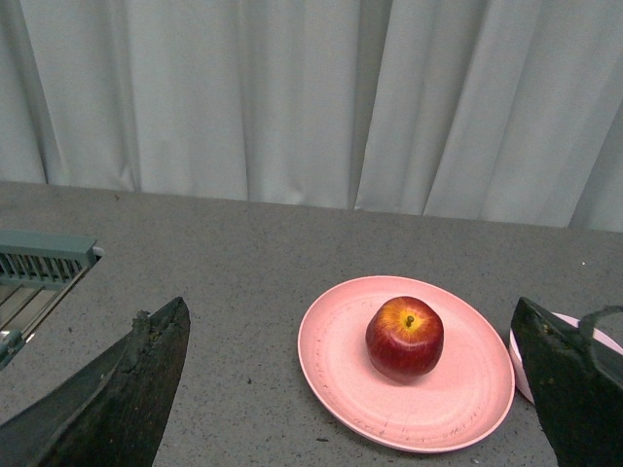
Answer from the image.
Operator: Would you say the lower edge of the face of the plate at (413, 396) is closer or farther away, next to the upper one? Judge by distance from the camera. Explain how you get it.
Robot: Normal (right, down, forward): (0.05, -0.81, -0.58)
Result: Closer
